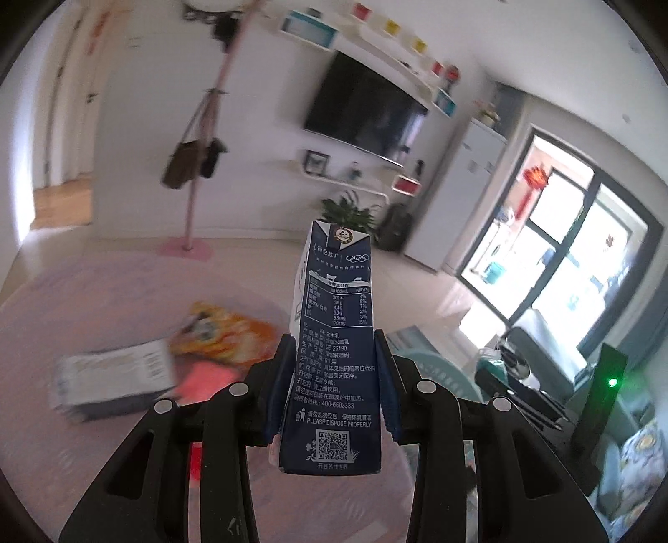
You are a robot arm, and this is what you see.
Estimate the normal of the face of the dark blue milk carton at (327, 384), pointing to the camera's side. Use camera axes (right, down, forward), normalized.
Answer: [0.25, -0.65, -0.72]
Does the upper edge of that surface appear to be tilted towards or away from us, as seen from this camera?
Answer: away from us
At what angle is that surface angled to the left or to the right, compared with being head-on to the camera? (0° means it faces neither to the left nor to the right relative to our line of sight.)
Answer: 13 degrees to the right
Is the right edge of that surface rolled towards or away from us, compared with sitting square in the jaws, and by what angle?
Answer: 13 degrees away from us
